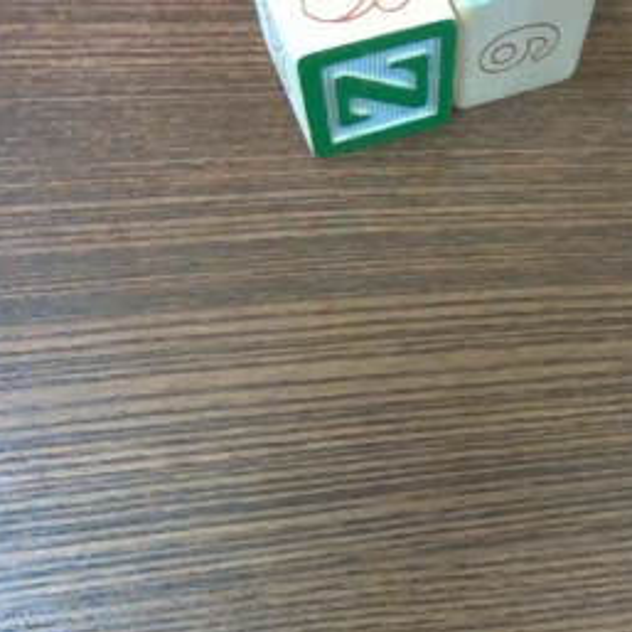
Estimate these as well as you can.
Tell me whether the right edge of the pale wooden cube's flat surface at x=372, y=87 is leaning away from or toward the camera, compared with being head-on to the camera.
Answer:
Away.
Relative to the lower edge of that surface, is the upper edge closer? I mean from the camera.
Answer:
Yes.
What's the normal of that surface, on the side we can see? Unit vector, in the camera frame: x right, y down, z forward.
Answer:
x=0.33, y=0.85, z=-0.41
